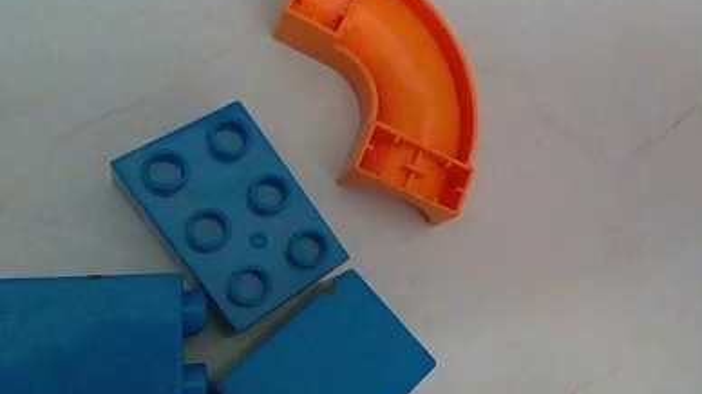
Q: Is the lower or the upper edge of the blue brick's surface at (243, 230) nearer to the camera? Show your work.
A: Normal (right, down, forward): (0.22, -0.21, -0.95)
Result: lower
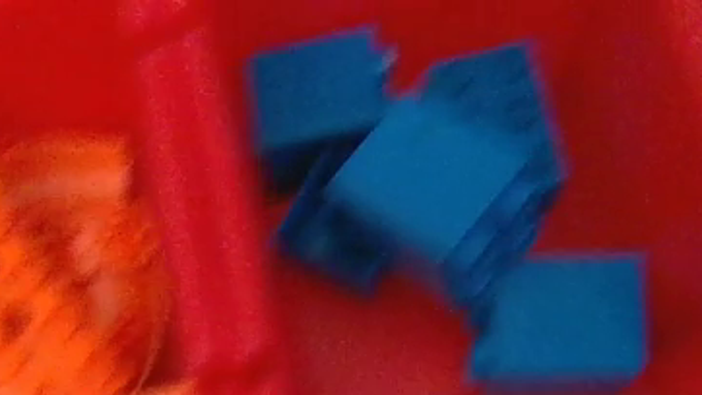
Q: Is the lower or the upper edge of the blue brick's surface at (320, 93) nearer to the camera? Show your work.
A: Normal (right, down, forward): (-0.04, -0.46, -0.89)
Result: lower
